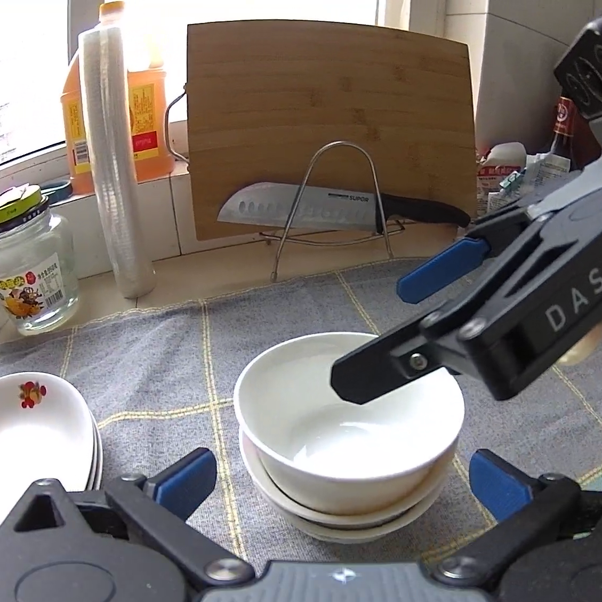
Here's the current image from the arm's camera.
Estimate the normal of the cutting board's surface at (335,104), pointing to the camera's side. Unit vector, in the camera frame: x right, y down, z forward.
(0.25, 0.23, -0.94)
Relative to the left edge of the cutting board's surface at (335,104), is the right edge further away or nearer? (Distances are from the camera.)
further away
